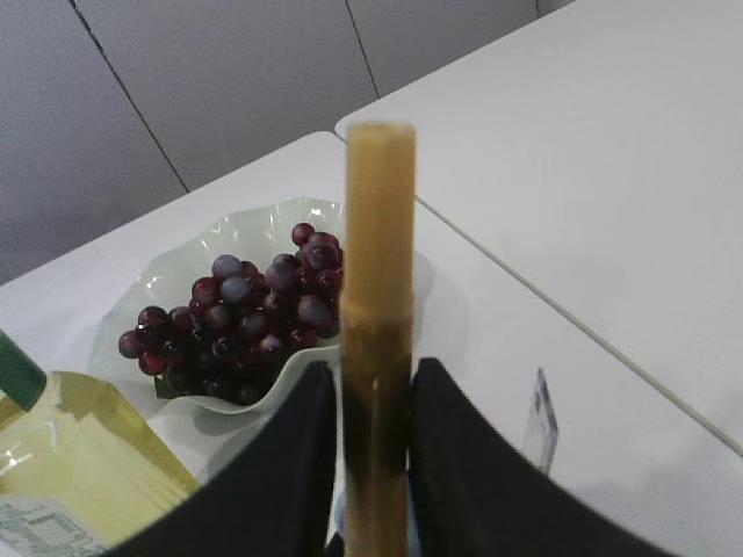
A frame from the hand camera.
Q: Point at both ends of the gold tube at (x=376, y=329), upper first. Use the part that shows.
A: (x=379, y=124) and (x=372, y=556)
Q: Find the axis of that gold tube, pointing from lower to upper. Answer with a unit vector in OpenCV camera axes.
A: x=0.01, y=-0.93, z=-0.36
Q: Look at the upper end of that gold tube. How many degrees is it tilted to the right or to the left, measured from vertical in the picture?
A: 1 degree right
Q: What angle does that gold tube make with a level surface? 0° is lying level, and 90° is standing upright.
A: 65 degrees
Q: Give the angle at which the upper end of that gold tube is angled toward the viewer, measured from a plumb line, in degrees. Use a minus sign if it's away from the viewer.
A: -12
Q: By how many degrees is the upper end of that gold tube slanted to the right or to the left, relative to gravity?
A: 23 degrees right
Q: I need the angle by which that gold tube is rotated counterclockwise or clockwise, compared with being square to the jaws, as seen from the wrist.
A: 0 degrees
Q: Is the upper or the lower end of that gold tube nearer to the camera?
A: Upper
